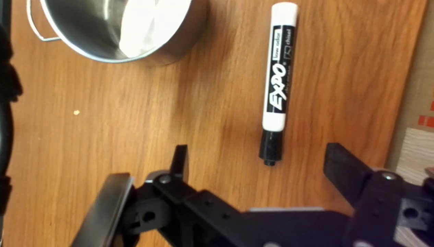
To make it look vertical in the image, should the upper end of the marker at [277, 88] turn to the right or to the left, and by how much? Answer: turn it left by 6°
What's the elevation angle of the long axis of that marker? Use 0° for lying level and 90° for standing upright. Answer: 2°
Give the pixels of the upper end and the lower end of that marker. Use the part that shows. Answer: [286, 2] and [269, 165]
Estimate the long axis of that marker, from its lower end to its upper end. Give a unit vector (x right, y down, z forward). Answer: x=0.06, y=-0.98, z=-0.18
